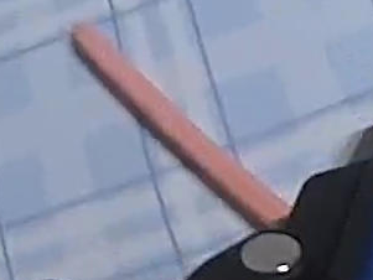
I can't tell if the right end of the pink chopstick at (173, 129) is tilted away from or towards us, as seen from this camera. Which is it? Towards.
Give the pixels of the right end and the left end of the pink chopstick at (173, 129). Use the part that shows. (279, 223) and (74, 29)
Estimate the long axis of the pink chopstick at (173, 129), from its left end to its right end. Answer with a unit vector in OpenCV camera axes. (0.66, 0.60, -0.44)
